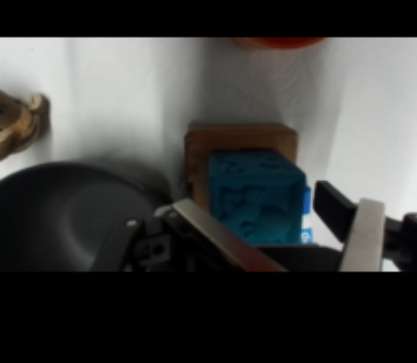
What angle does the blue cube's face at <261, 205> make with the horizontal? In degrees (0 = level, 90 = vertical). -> 2°
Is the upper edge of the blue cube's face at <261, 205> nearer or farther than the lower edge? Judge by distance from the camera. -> Nearer
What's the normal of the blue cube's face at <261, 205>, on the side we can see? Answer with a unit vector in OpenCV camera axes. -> x=-0.02, y=0.33, z=-0.94
